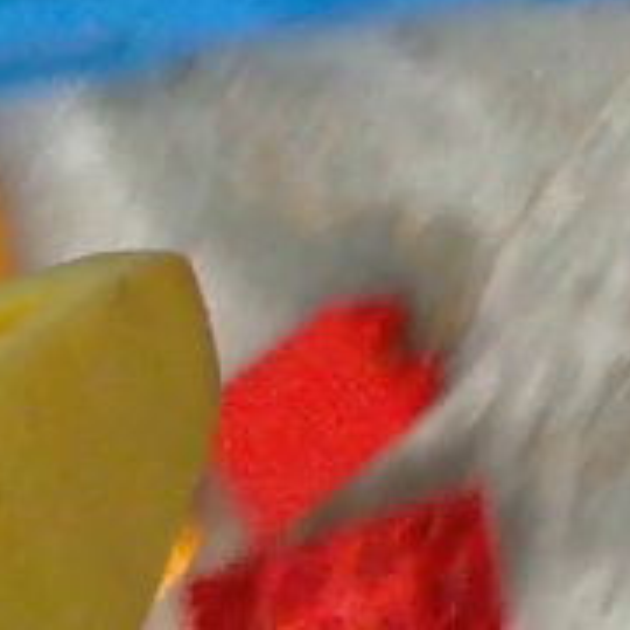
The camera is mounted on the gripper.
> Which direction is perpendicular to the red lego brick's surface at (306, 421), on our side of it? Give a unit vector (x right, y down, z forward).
x=-0.21, y=0.01, z=-0.98
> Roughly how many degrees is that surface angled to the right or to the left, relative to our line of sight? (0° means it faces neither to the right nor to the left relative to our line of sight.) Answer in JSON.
{"direction": "left", "degrees": 12}
